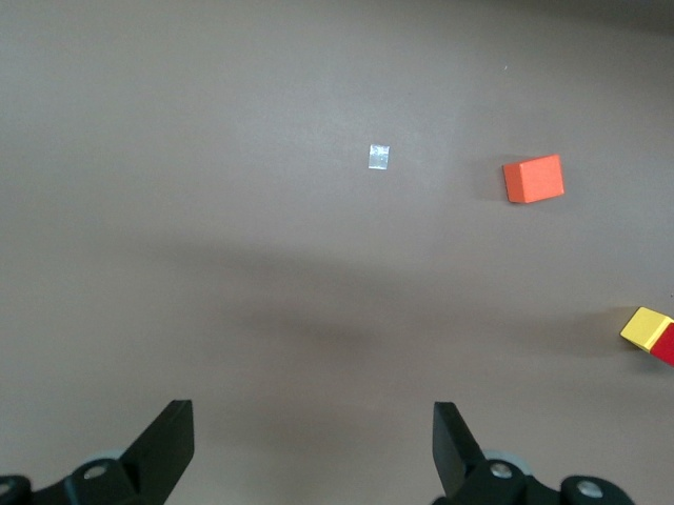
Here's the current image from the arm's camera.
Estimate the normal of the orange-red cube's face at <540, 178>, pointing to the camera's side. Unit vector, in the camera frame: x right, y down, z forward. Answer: x=-0.01, y=0.16, z=-0.99
